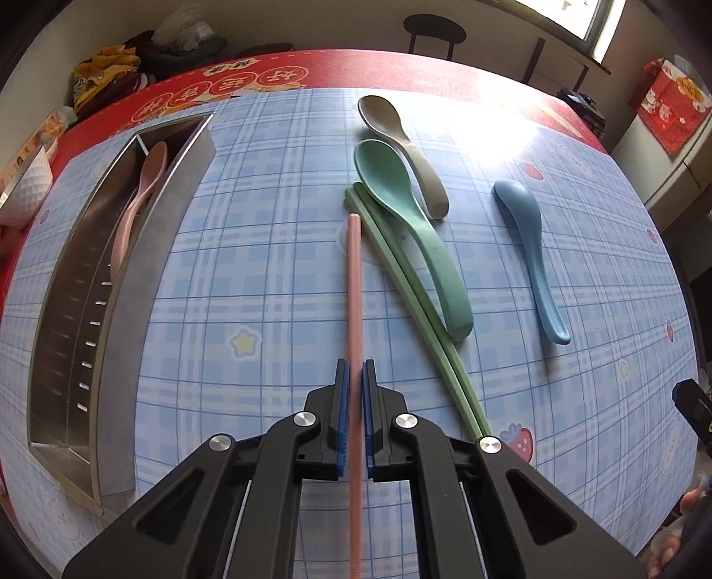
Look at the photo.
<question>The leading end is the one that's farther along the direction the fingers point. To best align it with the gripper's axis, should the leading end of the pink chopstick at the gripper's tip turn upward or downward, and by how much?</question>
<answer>turn it 52 degrees down</answer>
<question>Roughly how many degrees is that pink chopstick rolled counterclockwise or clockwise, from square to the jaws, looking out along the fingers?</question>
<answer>1 degree CCW</answer>
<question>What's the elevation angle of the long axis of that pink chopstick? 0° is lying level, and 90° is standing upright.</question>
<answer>1 degree</answer>
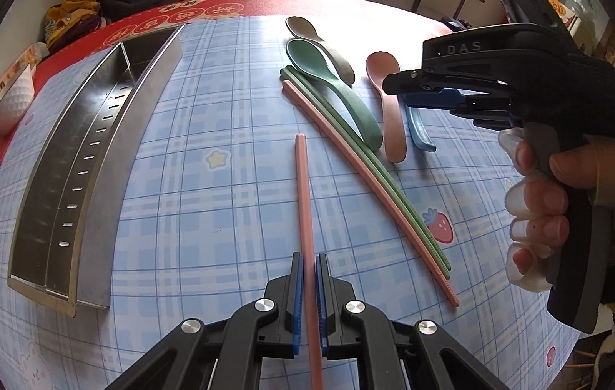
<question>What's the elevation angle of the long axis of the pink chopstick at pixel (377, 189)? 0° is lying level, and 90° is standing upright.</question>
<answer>0 degrees</answer>
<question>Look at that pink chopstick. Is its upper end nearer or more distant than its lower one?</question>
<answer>more distant</answer>
